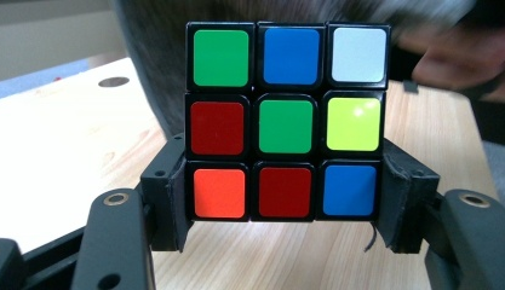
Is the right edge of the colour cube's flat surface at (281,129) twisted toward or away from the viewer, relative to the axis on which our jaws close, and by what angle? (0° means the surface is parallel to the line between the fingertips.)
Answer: 1° toward the viewer
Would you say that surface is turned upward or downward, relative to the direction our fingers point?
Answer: upward
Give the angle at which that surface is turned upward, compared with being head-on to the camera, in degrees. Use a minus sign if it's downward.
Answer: -5
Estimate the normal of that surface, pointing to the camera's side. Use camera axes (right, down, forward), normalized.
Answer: (0.00, 0.15, -0.99)
